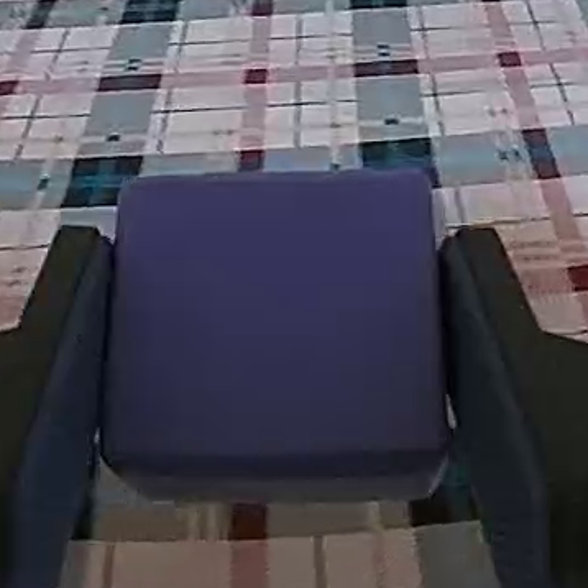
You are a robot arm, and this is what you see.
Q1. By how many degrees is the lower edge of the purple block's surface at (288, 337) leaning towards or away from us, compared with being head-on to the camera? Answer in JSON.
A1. {"direction": "towards", "degrees": 22}

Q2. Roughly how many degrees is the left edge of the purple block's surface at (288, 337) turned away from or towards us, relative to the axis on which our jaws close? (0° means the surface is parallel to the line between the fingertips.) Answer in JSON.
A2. {"direction": "away", "degrees": 4}

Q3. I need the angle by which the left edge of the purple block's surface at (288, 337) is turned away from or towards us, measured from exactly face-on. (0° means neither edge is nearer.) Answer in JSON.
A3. {"direction": "away", "degrees": 3}

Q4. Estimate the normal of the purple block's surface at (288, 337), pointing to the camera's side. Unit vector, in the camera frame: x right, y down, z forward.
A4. (-0.05, -0.42, -0.91)

